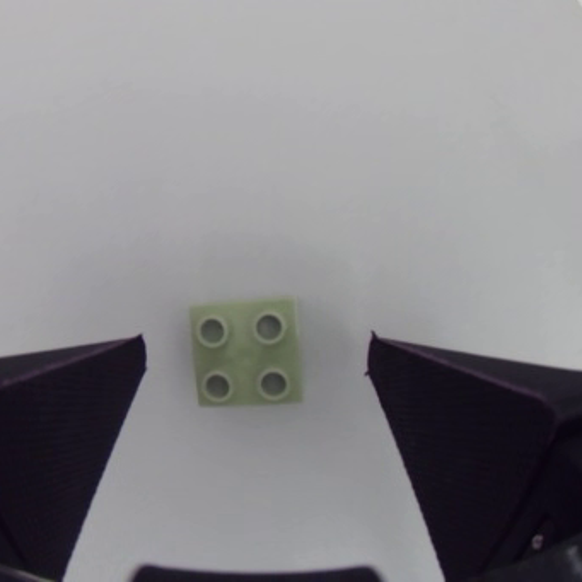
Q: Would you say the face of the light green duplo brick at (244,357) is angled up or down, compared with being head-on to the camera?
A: down
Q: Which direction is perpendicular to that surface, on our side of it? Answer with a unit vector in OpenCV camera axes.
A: (-0.06, 0.08, -0.99)
